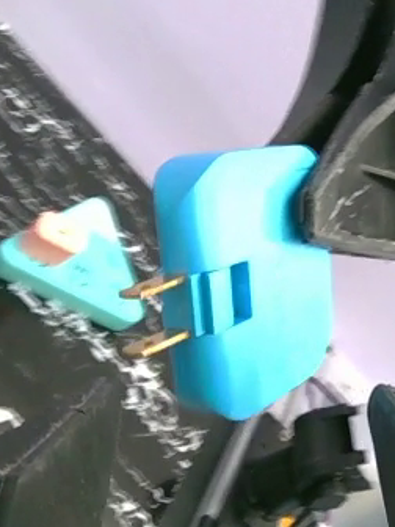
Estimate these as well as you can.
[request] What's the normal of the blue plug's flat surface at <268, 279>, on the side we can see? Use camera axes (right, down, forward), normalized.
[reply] x=0.69, y=0.06, z=-0.72
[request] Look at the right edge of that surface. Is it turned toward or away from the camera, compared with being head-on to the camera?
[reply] away
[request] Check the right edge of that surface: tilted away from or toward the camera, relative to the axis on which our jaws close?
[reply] away
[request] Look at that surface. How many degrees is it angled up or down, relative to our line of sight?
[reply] down by 7°
